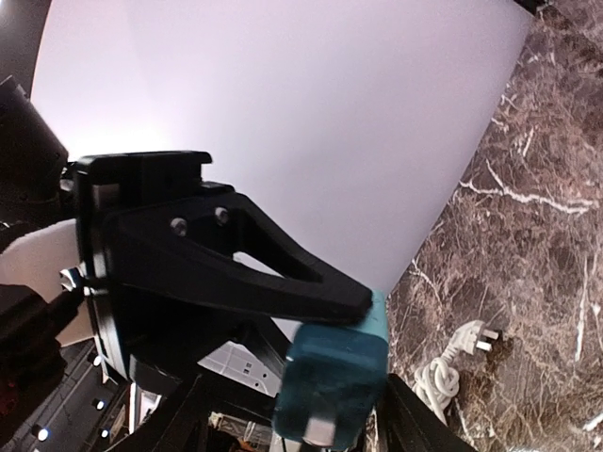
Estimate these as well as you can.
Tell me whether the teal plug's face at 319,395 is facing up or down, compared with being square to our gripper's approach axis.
up
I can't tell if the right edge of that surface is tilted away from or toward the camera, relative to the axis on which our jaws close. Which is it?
toward the camera
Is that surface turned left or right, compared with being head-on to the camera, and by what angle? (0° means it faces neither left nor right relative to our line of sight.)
left by 11°
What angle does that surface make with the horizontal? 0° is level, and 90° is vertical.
81°
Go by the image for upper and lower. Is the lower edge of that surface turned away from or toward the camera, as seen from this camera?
away from the camera
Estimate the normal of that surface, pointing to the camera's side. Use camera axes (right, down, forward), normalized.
[-0.18, 0.20, -0.96]
